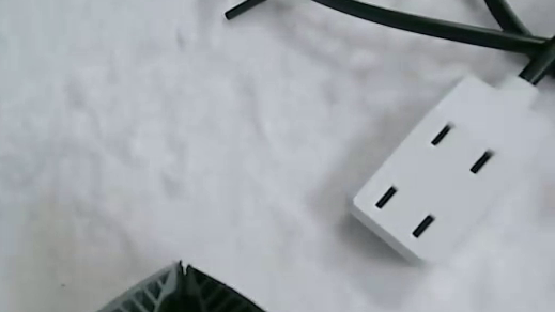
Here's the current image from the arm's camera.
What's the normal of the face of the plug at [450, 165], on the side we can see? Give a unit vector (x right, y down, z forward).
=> x=-0.10, y=-0.20, z=-0.98
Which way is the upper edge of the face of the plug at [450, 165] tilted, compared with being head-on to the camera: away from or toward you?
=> away
